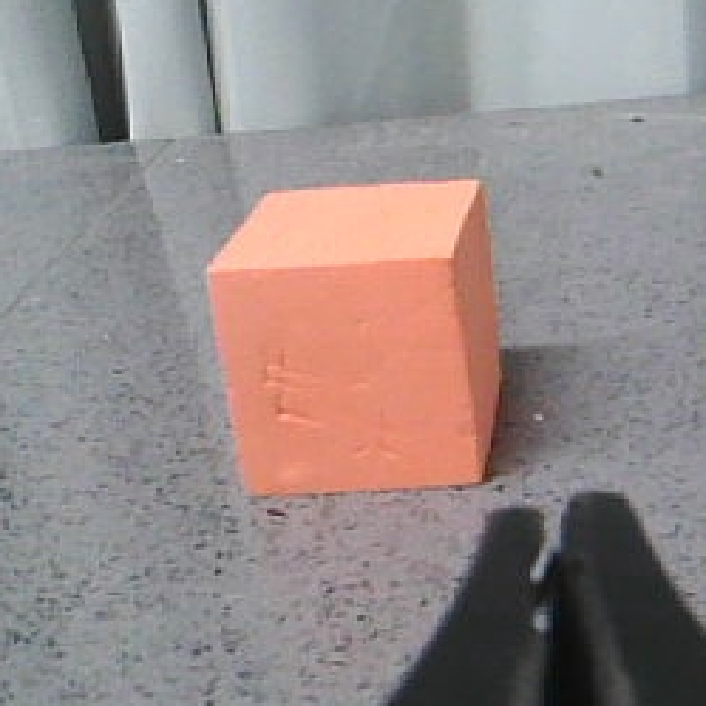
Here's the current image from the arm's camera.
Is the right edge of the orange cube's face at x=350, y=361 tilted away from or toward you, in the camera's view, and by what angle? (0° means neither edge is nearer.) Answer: 11° toward
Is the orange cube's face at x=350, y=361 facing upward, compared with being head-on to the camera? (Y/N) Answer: N
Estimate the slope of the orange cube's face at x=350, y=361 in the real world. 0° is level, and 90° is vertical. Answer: 90°
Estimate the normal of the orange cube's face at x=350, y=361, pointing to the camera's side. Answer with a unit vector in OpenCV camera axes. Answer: x=-0.17, y=0.44, z=-0.88
